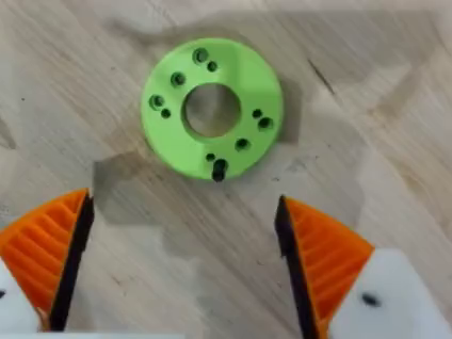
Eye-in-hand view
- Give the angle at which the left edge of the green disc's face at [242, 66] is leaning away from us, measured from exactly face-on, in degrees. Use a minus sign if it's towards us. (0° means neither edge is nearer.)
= -4
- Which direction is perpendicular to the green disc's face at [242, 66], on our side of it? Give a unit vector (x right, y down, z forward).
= (0.04, 0.27, -0.96)
